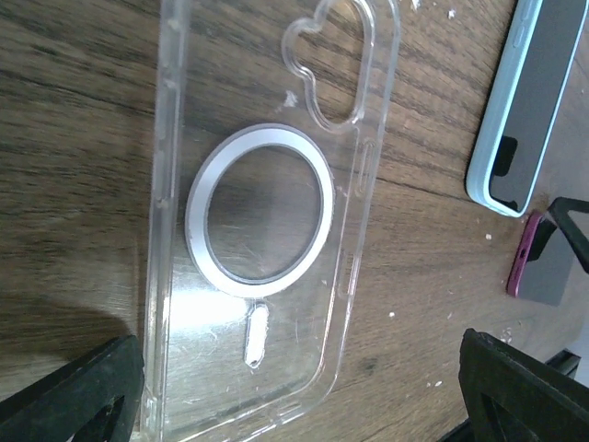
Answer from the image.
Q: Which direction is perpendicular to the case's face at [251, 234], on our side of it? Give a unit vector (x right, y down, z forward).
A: x=0.63, y=0.21, z=-0.74
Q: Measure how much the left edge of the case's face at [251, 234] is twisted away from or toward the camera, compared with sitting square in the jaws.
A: Toward by 40°.
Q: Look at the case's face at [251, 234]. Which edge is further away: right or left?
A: Right.
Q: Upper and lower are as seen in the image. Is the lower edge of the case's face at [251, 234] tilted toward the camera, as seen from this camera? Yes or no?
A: No.
